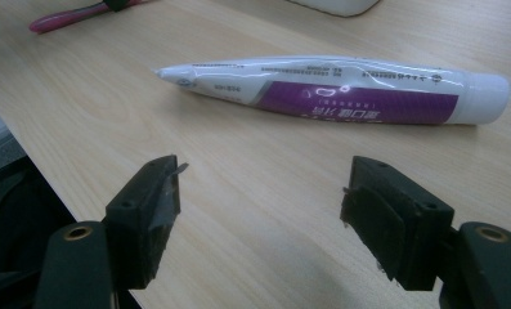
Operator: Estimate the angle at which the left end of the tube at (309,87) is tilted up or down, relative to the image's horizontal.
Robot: Up by 5°
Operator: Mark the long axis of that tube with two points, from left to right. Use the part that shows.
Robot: (157,73) and (506,105)
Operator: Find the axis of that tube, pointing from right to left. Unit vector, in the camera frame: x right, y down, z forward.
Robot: [-0.98, -0.14, 0.13]
